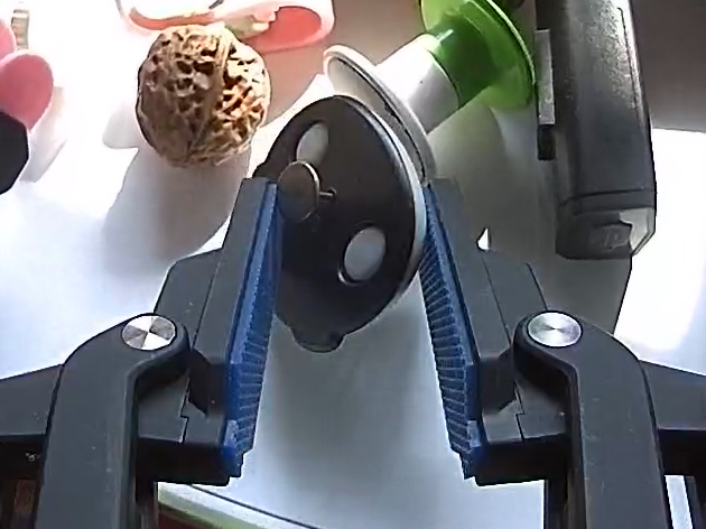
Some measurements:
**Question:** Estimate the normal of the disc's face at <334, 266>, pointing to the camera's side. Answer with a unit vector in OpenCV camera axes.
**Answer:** (-0.50, 0.12, -0.86)

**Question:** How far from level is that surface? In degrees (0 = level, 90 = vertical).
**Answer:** 36 degrees

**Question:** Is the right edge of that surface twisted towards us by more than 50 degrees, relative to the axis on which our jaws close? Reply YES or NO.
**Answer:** NO

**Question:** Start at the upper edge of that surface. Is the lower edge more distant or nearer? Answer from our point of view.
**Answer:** more distant

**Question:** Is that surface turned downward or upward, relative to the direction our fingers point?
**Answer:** up

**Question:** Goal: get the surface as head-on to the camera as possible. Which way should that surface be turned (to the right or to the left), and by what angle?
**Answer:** turn it 32 degrees right

